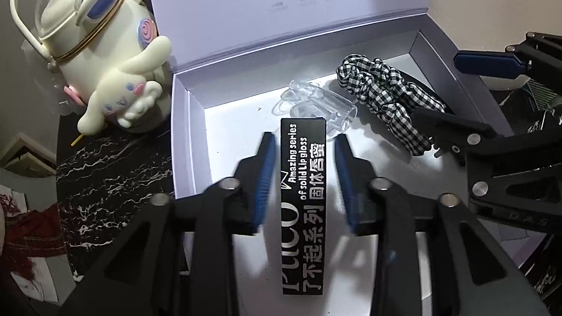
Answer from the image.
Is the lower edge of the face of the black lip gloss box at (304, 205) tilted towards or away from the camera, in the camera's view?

Away from the camera

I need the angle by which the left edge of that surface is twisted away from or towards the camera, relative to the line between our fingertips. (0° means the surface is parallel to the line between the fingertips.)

Away from the camera by 3°

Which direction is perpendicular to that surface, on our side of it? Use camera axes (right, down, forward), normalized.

x=-0.13, y=0.09, z=-0.99

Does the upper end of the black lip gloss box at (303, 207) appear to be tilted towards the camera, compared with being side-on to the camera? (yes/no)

Yes

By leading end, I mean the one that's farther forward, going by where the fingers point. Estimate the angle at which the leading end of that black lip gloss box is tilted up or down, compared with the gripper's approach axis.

Up by 61°

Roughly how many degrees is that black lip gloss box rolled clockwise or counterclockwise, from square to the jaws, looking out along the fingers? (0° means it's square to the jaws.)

0°

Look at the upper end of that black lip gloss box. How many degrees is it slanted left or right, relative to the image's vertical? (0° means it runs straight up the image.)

0°

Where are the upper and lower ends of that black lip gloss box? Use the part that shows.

(304, 118) and (303, 295)

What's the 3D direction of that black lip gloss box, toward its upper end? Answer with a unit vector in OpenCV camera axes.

x=0.01, y=-1.00, z=-0.09

